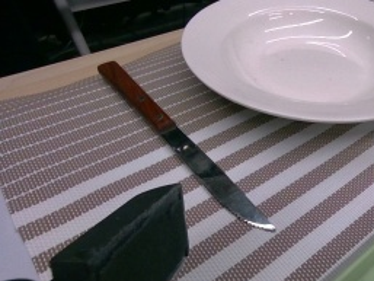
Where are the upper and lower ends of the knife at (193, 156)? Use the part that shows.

(105, 62) and (268, 235)

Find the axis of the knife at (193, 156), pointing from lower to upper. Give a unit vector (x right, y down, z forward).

(-0.51, -0.56, 0.65)

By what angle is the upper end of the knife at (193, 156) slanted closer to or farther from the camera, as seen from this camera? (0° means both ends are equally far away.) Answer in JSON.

{"direction": "farther", "degrees": 43}

